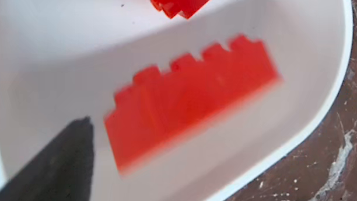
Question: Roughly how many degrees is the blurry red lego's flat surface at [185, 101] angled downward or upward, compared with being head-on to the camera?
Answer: 3° down

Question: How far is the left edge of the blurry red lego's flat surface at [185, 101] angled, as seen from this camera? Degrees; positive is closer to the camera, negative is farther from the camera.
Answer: 18

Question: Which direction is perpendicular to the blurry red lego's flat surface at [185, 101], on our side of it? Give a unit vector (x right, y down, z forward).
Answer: x=0.28, y=0.05, z=-0.96

